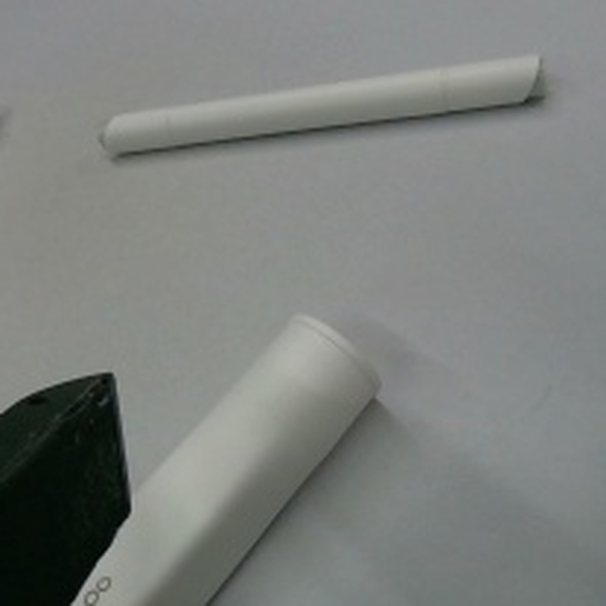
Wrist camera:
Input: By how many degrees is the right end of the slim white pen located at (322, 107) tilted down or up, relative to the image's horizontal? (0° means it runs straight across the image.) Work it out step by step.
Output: Ends: right (541, 78); left (100, 137)
Result: Up by 8 deg
